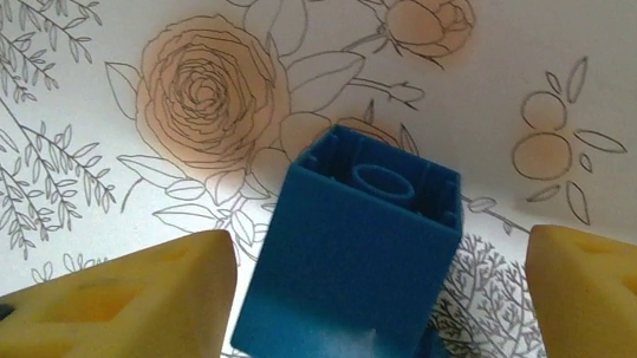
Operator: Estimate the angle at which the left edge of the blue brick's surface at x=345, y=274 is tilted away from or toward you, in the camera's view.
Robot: 15 deg away
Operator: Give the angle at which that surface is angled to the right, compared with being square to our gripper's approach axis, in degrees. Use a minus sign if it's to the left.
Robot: -10
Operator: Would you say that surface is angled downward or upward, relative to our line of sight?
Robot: down
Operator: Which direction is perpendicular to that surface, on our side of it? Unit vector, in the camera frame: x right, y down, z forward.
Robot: [-0.28, 0.33, -0.90]
